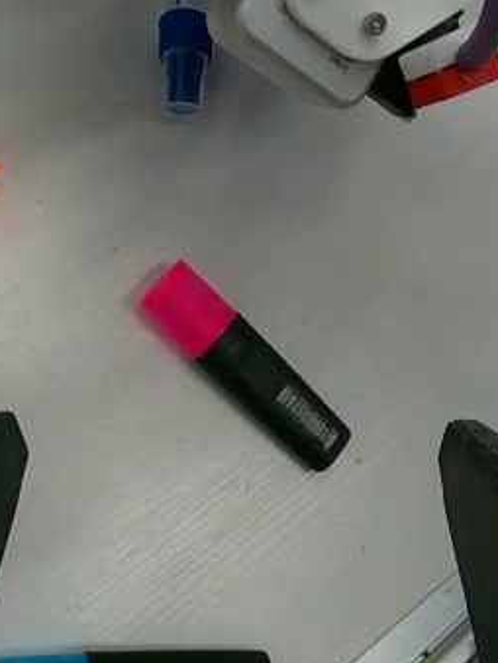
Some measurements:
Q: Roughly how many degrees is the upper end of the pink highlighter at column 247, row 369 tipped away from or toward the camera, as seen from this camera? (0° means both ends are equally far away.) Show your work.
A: Ends: upper column 159, row 279; lower column 336, row 459
Axis, lower to upper (right, down, forward): [-0.68, -0.70, -0.20]
Result: 14 degrees toward
